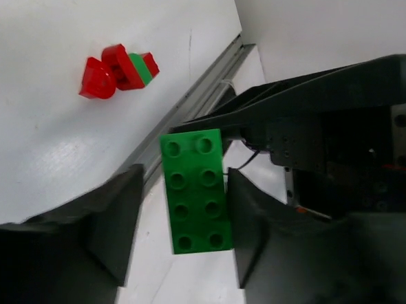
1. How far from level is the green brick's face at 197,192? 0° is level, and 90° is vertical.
56 degrees
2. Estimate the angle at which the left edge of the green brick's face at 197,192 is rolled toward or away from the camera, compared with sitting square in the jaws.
1 degree away
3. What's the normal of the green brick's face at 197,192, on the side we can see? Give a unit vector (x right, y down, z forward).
x=0.01, y=0.05, z=-1.00
